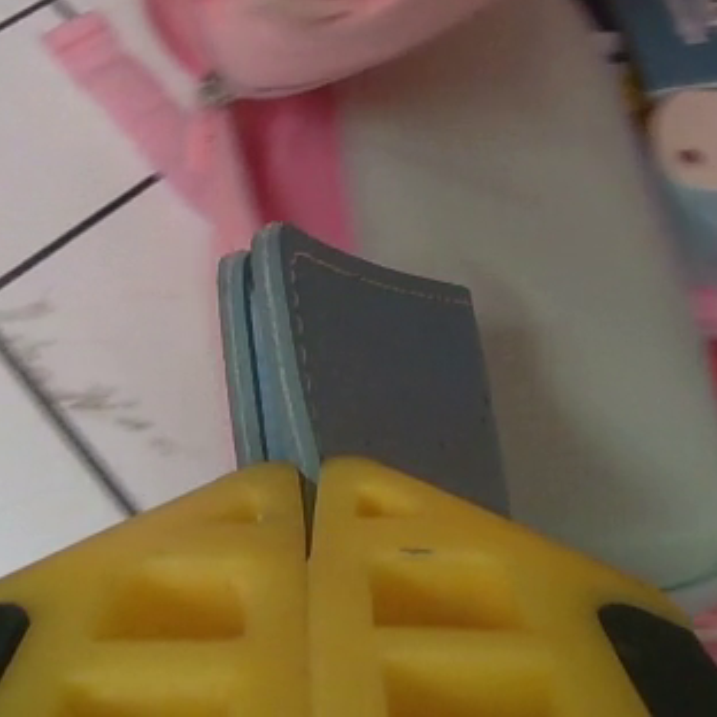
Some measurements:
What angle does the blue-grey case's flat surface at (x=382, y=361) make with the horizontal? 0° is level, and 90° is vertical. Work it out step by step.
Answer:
Normal (right, down, forward): (0.81, -0.32, -0.49)
Up: (0.10, -0.40, -0.91)
Result: 49°.
